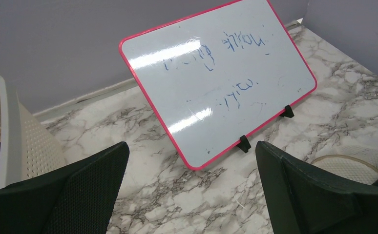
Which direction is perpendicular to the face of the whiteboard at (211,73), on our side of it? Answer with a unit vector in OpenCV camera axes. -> (0.26, -0.21, -0.94)
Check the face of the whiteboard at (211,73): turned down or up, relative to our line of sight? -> up
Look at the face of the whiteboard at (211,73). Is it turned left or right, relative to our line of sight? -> right
